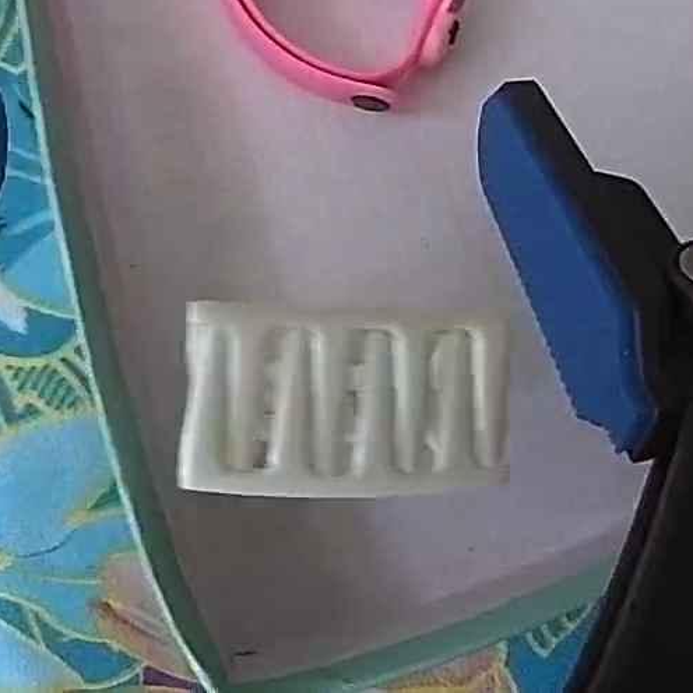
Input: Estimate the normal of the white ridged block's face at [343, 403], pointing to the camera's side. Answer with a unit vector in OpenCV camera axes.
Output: (0.12, -0.16, -0.98)
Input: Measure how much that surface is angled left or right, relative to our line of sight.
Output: Right by 7°
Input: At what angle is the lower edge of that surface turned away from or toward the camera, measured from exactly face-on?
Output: Toward the camera by 5°
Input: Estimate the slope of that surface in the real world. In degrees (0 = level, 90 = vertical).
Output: 7°
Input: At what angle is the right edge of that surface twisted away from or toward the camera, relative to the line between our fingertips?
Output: 0°
